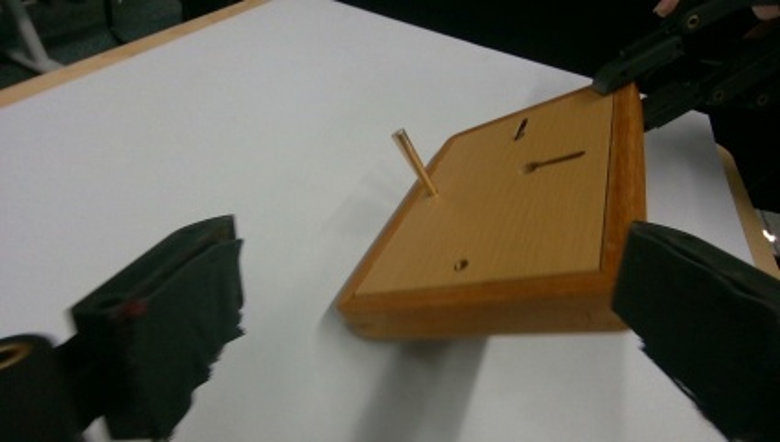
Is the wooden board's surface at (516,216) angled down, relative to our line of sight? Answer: no
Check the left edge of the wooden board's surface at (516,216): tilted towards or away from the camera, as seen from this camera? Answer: away
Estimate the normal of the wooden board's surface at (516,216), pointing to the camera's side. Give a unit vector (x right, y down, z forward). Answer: x=-0.46, y=-0.78, z=-0.42
